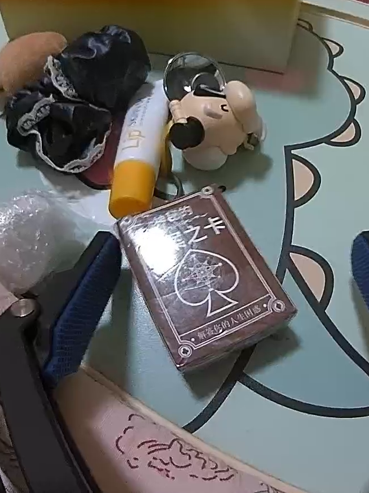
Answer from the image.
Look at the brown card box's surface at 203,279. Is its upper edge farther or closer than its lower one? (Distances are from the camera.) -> farther
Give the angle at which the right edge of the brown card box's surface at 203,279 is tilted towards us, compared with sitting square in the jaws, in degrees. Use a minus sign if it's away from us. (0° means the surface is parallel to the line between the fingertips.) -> -2
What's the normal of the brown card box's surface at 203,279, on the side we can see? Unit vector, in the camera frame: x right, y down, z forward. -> [-0.08, -0.46, -0.89]
